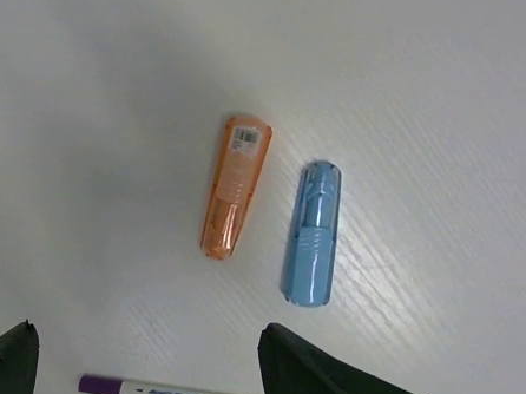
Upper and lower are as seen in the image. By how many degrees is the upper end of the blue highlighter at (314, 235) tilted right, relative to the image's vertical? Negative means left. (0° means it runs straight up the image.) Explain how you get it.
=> Ends: upper (322, 161); lower (306, 306)
Result: 7
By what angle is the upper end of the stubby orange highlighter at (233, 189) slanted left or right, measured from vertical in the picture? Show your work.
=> Ends: upper (252, 116); lower (214, 258)
Result: 15 degrees right
